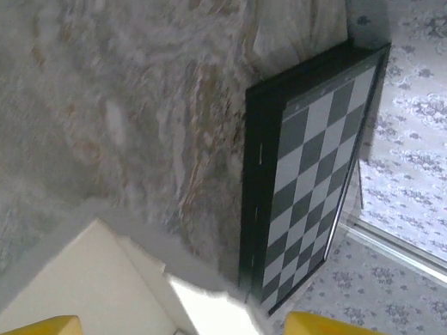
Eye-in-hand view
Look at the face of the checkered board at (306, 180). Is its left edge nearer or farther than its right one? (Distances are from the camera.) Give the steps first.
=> Normal (right, down, forward): (0.72, 0.39, -0.57)
Result: Nearer
